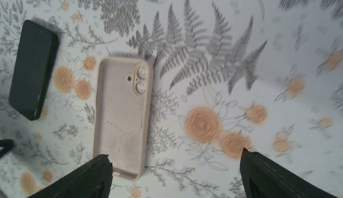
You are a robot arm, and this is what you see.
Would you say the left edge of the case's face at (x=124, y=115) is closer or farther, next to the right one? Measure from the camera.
farther

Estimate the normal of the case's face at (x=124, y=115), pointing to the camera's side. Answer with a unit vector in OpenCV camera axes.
(-0.37, 0.05, -0.93)

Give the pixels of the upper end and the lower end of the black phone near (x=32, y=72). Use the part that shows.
(x=41, y=24) and (x=22, y=119)

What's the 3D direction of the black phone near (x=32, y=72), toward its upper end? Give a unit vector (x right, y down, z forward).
(0.35, -0.91, -0.21)

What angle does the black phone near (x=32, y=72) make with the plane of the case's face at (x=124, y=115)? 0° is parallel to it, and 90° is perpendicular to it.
1 degree

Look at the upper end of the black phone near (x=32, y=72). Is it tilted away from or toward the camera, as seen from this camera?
toward the camera

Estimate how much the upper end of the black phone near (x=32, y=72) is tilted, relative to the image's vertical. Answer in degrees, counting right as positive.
11

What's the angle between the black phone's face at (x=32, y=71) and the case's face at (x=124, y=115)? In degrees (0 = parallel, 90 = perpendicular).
2 degrees

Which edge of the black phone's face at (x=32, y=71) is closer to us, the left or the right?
the right edge

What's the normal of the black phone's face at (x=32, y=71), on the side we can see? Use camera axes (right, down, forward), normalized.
(-0.36, 0.08, -0.93)

